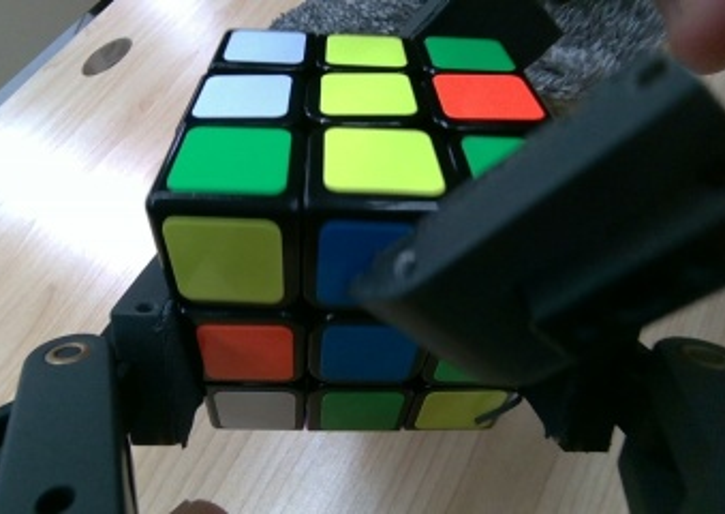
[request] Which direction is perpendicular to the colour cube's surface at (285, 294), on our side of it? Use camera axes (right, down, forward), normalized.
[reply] [0.01, 0.70, -0.72]
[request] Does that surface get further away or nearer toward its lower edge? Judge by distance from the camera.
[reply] further away
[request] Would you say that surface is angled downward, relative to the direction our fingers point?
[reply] yes
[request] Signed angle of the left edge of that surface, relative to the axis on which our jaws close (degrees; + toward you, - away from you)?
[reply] -4
